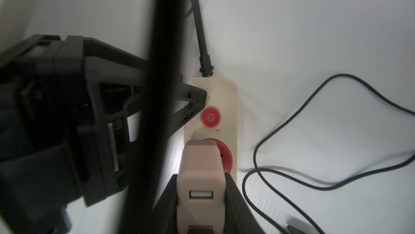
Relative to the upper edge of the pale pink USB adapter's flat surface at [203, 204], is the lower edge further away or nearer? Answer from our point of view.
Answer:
Further away
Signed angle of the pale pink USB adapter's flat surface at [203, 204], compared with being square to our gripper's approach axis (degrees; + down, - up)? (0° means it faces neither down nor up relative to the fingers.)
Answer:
-28
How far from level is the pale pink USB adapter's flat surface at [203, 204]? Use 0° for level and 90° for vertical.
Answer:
6 deg
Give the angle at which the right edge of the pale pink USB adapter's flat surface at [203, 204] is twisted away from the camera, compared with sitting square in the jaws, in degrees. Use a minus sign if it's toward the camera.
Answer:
1
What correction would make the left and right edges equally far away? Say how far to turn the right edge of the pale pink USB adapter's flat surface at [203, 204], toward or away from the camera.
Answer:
Turn it 3 deg toward the camera
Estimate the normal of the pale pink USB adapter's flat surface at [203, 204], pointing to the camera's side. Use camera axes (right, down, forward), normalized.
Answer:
x=0.07, y=0.09, z=-0.99
